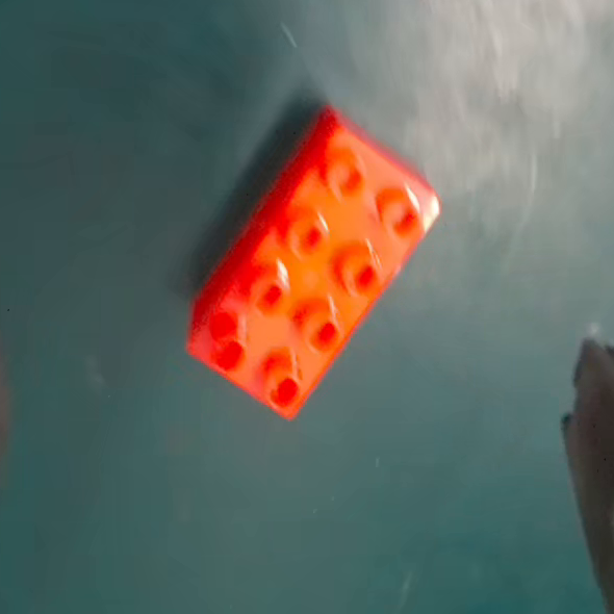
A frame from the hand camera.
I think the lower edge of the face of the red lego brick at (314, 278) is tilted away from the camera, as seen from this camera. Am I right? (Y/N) Y
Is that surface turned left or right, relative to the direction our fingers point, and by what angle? 5° right
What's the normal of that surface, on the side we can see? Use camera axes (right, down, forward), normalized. x=0.10, y=0.45, z=-0.89
